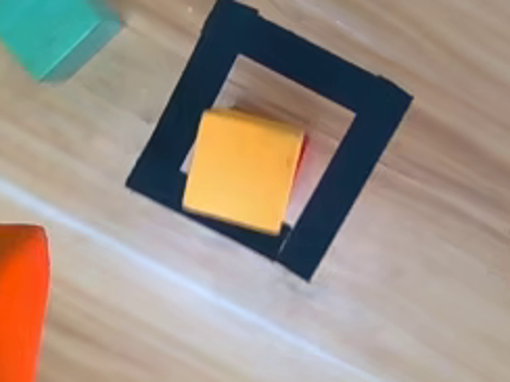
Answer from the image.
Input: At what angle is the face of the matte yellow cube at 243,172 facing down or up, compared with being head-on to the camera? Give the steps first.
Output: Normal (right, down, forward): (-0.09, 0.14, -0.99)
Result: 7° down
